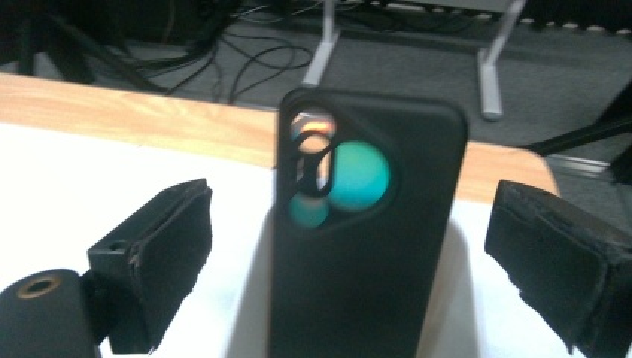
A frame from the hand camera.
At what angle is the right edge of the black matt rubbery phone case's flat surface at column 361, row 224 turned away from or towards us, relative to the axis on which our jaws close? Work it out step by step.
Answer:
Normal (right, down, forward): x=-0.17, y=0.24, z=-0.96
Line between the fingertips: x=1.00, y=0.01, z=0.01
Result: 10 degrees towards
